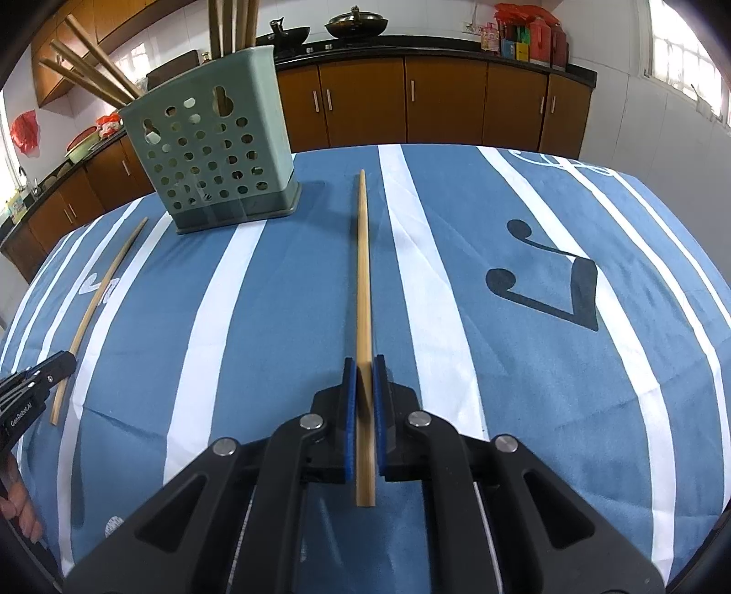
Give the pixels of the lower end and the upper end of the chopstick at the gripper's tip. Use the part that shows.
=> x=366, y=506 and x=362, y=170
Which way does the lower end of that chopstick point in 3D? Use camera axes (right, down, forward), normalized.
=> [0.01, 0.75, -0.66]
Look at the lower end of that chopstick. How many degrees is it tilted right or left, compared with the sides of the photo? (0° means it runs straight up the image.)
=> 1° right.
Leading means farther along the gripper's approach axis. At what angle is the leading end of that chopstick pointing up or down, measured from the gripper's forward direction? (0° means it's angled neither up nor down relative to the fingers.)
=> 34° up.
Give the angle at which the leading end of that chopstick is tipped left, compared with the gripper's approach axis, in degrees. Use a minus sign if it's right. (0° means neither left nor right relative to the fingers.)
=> 1
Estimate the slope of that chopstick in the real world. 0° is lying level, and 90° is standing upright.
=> 1°.
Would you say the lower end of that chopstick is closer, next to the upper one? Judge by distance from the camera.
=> Yes.
